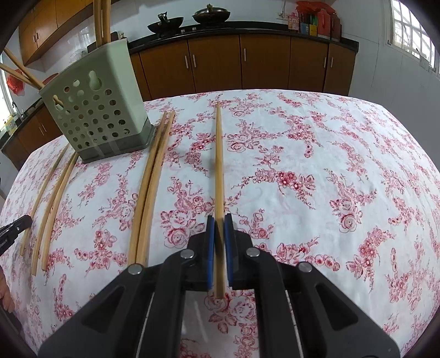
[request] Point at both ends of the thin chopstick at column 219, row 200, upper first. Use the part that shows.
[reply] column 218, row 102 and column 220, row 298
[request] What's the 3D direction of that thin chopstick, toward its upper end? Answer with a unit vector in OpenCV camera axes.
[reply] [-0.01, -0.77, 0.64]
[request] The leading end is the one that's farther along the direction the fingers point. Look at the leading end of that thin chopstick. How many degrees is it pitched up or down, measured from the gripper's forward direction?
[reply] up by 36°
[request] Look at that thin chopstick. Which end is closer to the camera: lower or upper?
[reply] lower
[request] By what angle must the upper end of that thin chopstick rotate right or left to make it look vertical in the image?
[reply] turn it right by 1°
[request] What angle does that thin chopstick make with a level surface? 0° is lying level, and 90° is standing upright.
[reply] 0°
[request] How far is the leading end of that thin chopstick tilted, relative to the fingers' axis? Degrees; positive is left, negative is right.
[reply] 0
